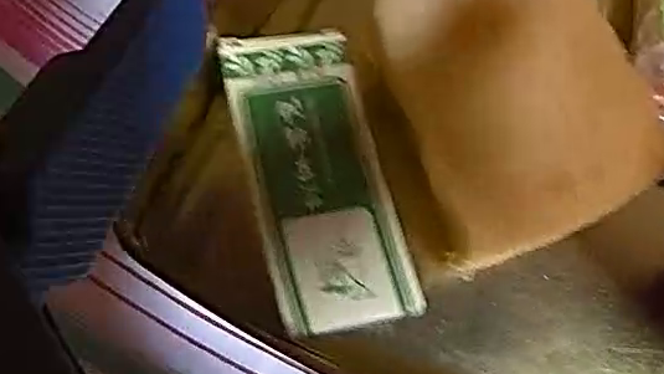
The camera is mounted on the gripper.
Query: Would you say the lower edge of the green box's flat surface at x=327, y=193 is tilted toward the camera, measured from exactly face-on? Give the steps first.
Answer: Normal (right, down, forward): (0.07, -0.17, -0.98)
Result: yes
